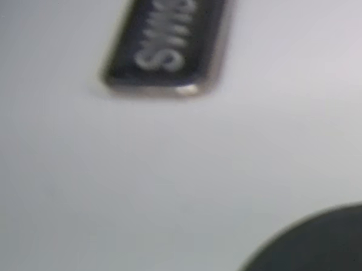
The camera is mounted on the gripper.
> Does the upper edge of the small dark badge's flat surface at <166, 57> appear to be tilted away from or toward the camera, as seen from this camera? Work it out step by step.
Normal (right, down, forward): x=-0.43, y=-0.73, z=-0.53
Result: away from the camera
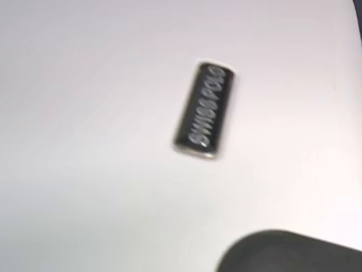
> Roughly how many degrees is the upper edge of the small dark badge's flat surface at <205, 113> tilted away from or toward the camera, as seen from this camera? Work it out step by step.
Normal (right, down, forward): x=-0.02, y=-0.80, z=-0.60
Result: 56° away from the camera
